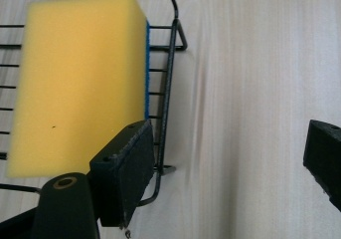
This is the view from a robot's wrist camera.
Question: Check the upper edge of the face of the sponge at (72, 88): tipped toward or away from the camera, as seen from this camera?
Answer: Away from the camera

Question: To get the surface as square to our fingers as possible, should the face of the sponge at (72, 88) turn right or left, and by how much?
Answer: Turn it right by 4 degrees

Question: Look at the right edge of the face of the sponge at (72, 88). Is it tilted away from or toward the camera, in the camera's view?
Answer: Toward the camera

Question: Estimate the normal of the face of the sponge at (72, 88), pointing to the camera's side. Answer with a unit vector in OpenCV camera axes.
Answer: x=-0.25, y=-0.16, z=-0.96

